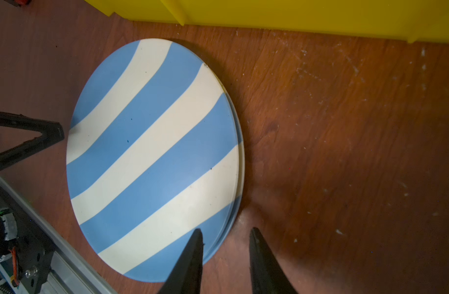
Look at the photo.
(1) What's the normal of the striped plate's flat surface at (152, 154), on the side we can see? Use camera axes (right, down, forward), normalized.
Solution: x=-0.37, y=0.01, z=-0.93
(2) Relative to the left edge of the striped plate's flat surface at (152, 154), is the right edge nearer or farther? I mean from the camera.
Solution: nearer
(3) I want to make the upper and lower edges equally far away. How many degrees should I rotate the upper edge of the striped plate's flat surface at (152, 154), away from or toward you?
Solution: turn it 3 degrees away from me
